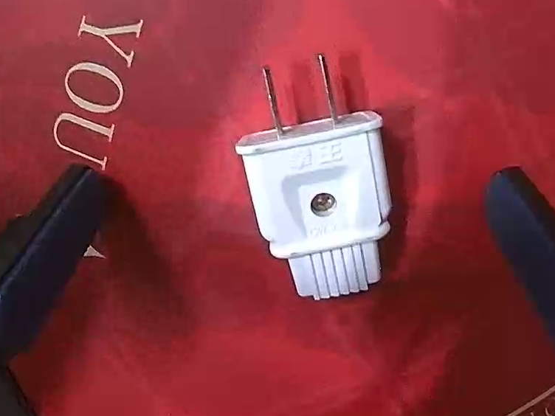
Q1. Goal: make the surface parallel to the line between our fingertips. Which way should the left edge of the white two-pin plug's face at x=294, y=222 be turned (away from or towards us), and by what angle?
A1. turn it 1 degree away from us

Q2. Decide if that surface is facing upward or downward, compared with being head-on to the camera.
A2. downward

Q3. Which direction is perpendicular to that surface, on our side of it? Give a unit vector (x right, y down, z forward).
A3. x=-0.02, y=0.35, z=-0.94

